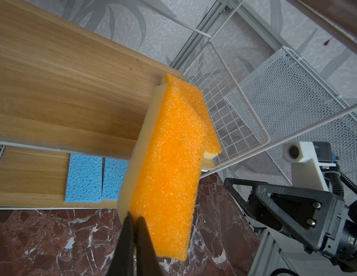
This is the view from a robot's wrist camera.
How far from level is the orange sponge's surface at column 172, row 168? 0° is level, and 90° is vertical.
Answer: 23 degrees.
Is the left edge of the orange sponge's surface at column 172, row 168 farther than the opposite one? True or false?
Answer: False.
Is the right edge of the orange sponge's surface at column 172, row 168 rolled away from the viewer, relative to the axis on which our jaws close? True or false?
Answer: True.
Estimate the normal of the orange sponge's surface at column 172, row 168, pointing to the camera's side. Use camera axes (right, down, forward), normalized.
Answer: (0.78, -0.15, -0.61)
